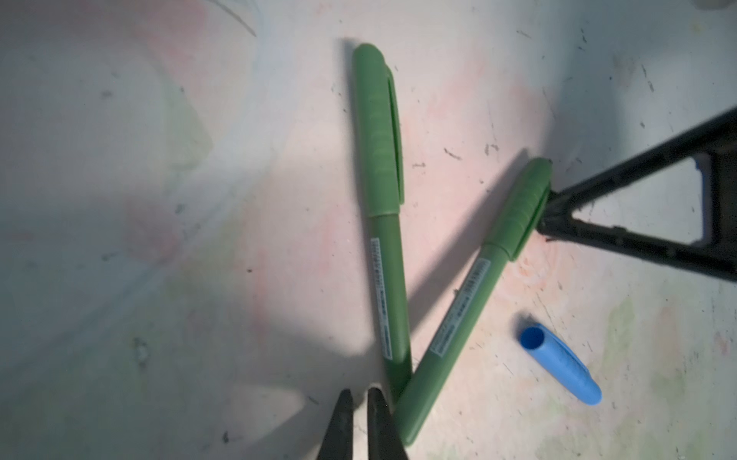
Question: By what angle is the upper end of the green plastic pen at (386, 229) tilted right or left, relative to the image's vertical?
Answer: 5 degrees left

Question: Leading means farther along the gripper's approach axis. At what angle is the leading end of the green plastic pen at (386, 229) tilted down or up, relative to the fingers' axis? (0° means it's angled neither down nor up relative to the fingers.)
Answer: 65 degrees up

